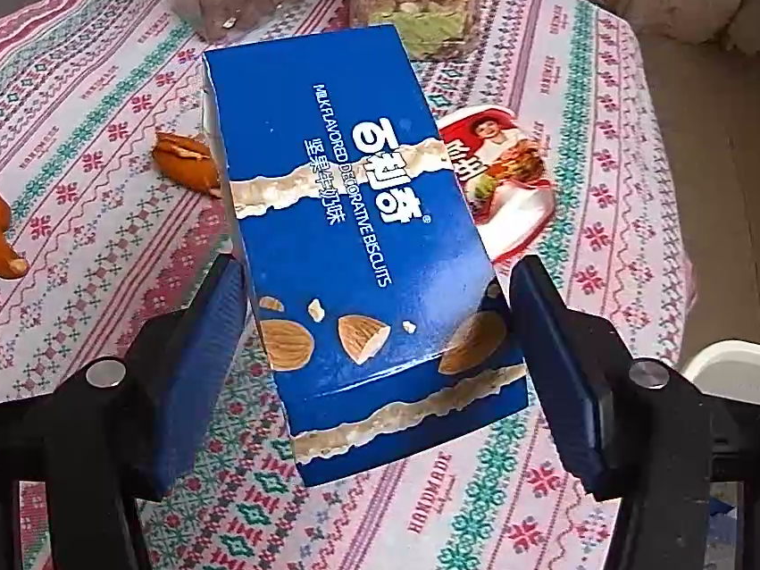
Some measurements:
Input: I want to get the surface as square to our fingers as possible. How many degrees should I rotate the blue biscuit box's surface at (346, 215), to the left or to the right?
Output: turn it left by 13°
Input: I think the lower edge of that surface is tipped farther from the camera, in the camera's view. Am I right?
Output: no
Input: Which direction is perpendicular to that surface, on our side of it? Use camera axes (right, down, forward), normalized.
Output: x=0.17, y=-0.20, z=-0.96
